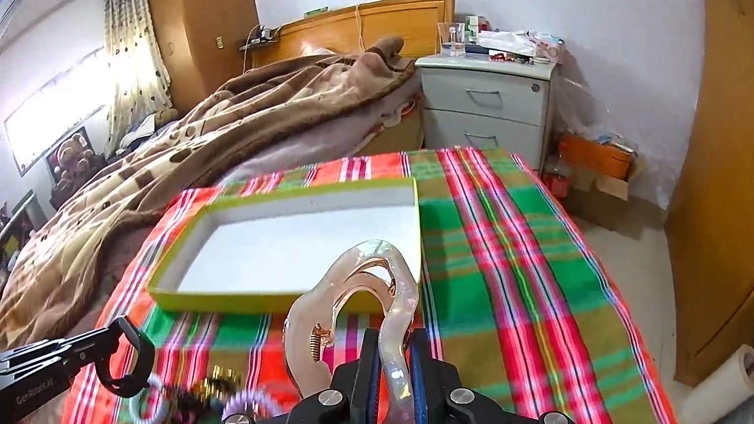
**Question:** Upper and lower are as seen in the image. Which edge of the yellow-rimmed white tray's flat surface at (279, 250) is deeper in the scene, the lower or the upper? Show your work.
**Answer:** Normal (right, down, forward): [-0.14, -0.81, -0.57]
Result: Upper.

